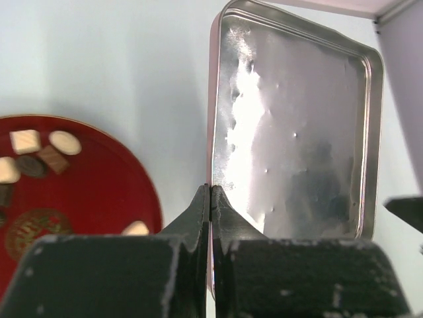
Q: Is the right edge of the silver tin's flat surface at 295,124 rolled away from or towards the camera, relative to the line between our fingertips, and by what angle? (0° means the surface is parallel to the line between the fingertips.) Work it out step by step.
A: Normal (right, down, forward): x=0.38, y=-0.03, z=-0.92
Line between the fingertips: x=1.00, y=-0.01, z=-0.01
Result: 23 degrees away
